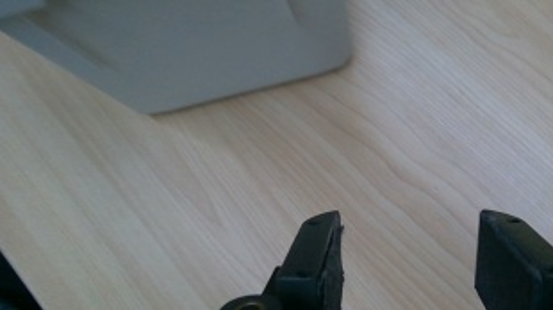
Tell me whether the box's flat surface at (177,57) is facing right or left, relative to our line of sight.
right
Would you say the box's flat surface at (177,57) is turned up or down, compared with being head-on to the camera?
down
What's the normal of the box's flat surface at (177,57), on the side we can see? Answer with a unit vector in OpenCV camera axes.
[0.18, 0.93, -0.31]
